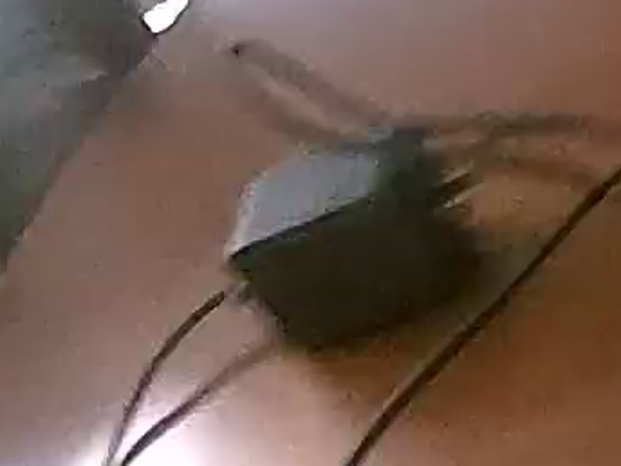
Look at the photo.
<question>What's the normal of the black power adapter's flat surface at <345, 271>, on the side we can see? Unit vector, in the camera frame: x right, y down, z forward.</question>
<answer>[-0.31, 0.53, -0.79]</answer>
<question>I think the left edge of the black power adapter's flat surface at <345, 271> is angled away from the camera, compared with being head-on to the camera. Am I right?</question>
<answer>yes</answer>
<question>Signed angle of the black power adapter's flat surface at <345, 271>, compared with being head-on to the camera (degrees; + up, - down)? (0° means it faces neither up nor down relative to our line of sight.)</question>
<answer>-35</answer>
